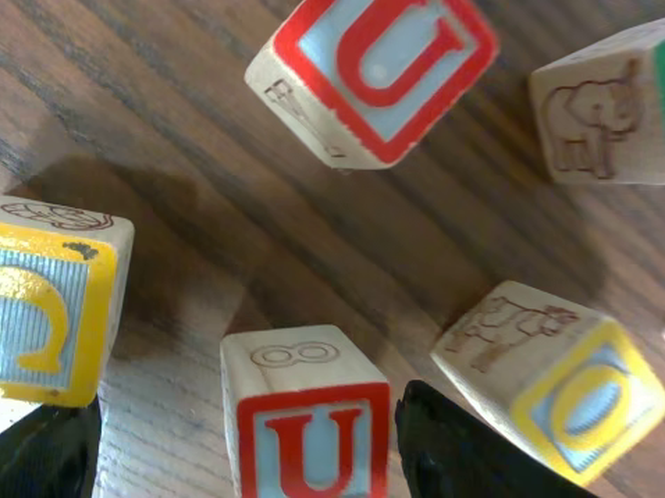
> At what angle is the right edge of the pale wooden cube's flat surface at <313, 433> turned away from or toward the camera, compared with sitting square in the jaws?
8 deg away
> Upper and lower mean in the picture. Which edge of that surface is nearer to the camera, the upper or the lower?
upper
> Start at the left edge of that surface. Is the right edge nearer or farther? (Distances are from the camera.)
farther
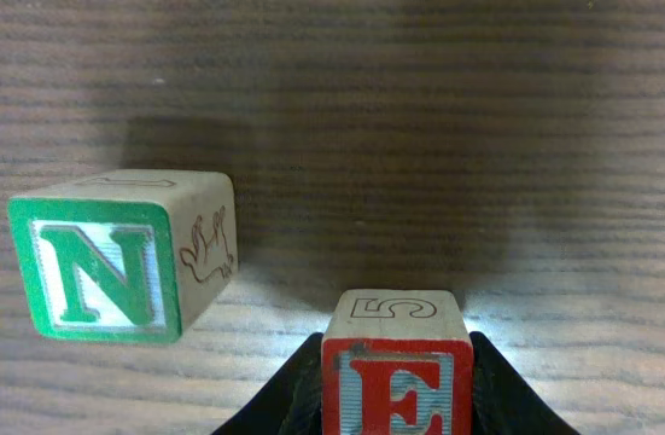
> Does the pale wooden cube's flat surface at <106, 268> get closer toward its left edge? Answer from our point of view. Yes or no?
no
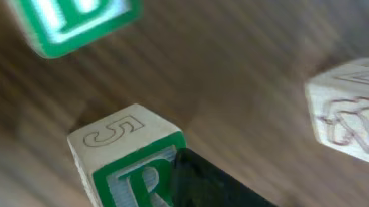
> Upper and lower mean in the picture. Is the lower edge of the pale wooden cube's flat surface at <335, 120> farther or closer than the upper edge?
farther
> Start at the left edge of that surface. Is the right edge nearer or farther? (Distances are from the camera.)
nearer
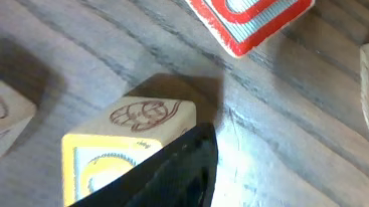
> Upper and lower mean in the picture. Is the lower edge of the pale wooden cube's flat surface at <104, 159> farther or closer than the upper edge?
farther
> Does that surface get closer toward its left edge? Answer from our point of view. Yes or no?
no
